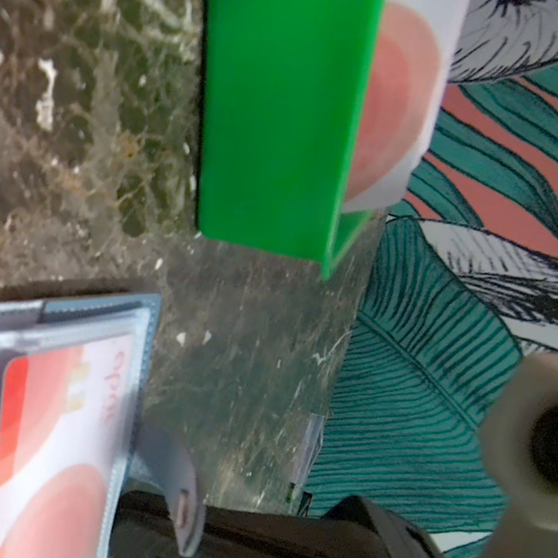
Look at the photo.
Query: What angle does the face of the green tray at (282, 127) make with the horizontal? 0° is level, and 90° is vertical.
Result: 77°
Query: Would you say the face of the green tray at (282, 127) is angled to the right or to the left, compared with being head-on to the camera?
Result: left
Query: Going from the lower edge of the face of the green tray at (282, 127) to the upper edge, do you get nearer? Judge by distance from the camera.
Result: yes
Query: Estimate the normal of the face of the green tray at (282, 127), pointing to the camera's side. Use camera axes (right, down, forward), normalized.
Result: (-0.47, 0.33, -0.82)
